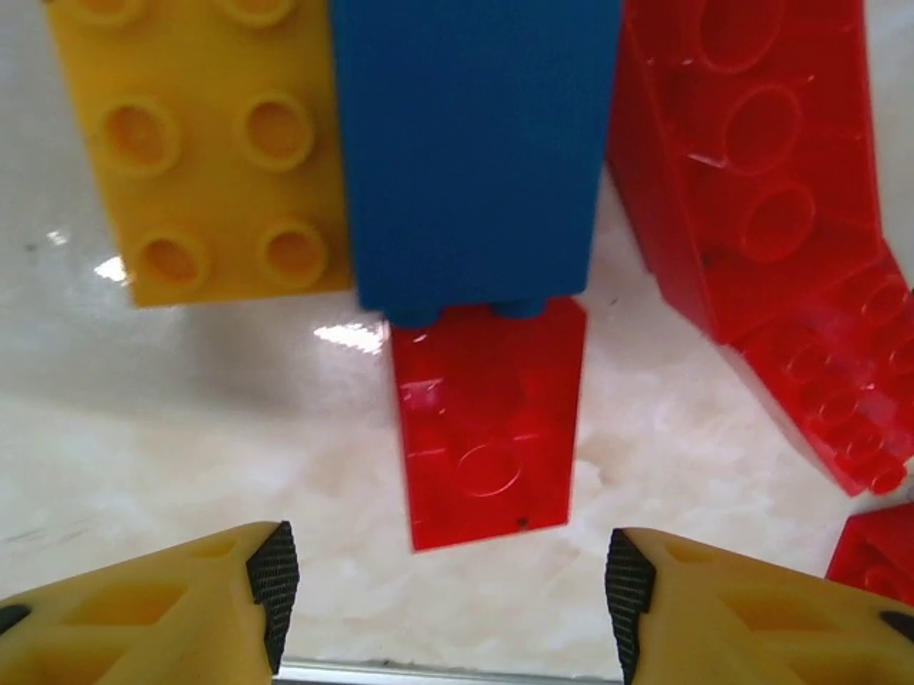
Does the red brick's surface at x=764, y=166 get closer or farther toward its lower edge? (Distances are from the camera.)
farther
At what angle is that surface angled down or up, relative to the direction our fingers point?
3 degrees down
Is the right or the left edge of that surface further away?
the right edge
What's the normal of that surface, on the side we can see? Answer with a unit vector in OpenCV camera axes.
[0.20, 0.47, -0.86]
